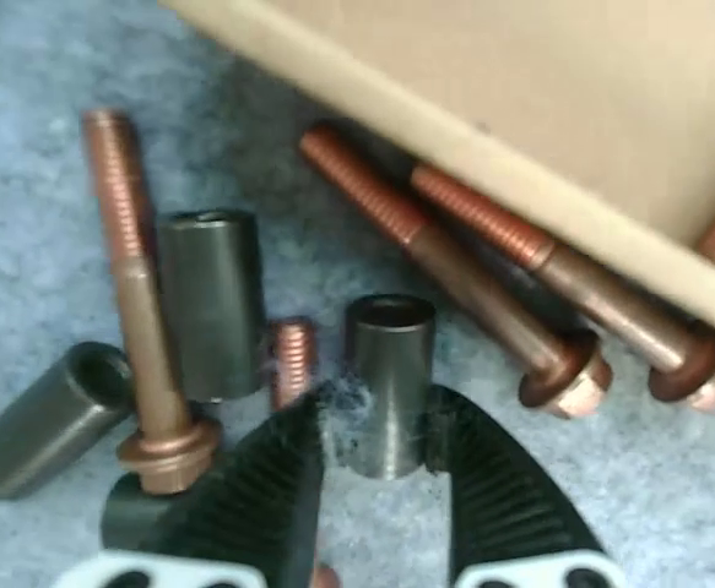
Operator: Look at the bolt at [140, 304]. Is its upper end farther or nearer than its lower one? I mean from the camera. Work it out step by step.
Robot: Ends: upper [105, 109]; lower [174, 492]
Axis, lower to upper (right, down, forward): [-0.09, -0.98, -0.20]
Result: Nearer.
